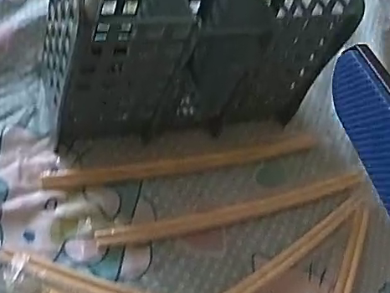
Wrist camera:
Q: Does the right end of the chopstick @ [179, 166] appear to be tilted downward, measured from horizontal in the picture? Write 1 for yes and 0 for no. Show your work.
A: Ends: right [317, 139]; left [39, 180]
Result: 0
